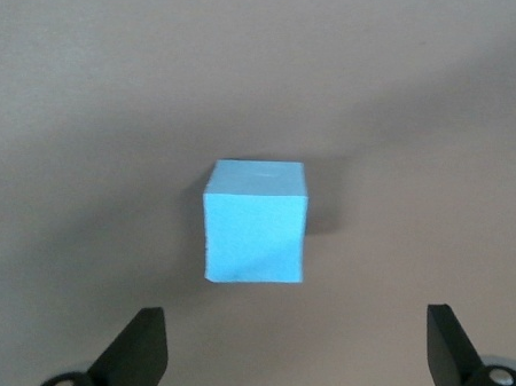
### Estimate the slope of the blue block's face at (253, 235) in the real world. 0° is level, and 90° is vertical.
2 deg

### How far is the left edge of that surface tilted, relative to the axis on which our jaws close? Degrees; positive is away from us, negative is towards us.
-6

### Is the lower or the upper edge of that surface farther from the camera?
lower

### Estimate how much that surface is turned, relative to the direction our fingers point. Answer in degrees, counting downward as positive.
10

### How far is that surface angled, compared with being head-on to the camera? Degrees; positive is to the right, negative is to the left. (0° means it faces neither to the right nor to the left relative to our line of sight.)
-2

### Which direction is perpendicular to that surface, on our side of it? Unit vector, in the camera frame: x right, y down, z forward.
x=-0.03, y=0.37, z=-0.93

